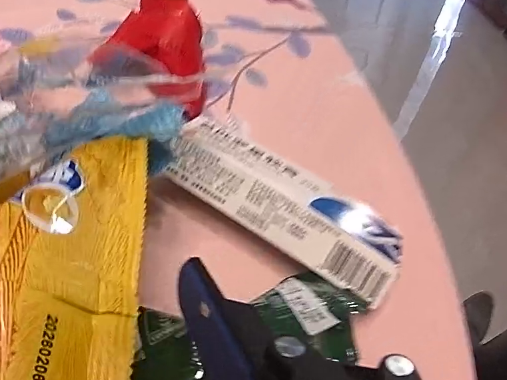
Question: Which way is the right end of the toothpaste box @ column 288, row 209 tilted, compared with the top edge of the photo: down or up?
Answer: Down

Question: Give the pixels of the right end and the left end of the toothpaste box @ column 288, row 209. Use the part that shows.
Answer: column 395, row 279 and column 175, row 142

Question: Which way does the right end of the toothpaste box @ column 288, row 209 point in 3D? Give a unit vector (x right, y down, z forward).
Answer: x=0.86, y=0.50, z=-0.11

